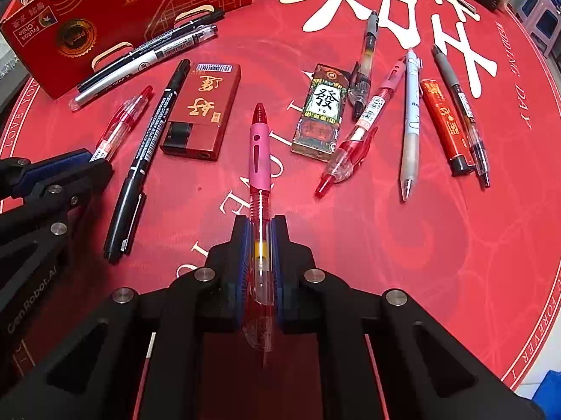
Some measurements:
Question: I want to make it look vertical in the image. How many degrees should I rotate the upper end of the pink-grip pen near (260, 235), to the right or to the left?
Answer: 0 deg

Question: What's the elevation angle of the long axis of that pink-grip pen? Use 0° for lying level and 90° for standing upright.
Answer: 1 deg

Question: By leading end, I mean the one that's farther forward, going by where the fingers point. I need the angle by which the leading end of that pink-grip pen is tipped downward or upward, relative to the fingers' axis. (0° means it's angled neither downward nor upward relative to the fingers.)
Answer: 49 deg upward

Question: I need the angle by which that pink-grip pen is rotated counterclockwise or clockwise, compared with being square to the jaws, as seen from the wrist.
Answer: 0 deg

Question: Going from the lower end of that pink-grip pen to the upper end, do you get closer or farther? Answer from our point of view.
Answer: farther

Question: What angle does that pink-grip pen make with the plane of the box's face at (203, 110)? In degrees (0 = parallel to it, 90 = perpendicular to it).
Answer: 1 deg

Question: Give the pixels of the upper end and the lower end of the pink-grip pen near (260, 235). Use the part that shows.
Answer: (260, 103) and (260, 365)

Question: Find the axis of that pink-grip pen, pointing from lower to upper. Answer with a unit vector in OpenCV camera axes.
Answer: x=-0.03, y=-0.97, z=0.25

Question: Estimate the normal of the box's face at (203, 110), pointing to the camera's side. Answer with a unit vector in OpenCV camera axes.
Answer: x=0.04, y=-0.26, z=-0.96

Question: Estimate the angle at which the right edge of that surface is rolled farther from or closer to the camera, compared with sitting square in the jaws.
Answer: 2 deg closer to the camera

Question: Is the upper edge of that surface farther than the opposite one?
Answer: yes

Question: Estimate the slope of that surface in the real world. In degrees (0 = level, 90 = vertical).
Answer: 1 deg

